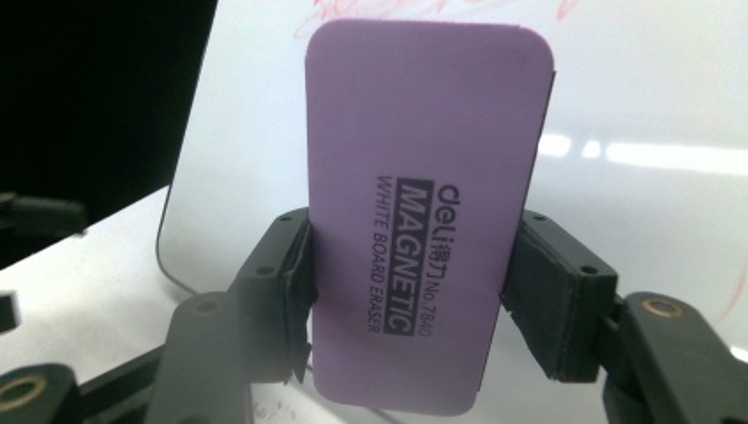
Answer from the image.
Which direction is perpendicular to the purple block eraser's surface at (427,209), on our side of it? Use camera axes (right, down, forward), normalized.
(-0.09, 0.34, -0.94)
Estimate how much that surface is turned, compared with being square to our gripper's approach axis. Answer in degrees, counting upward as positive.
-2
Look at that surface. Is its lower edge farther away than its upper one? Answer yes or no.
Yes
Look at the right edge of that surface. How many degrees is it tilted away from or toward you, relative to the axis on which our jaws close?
6 deg toward me
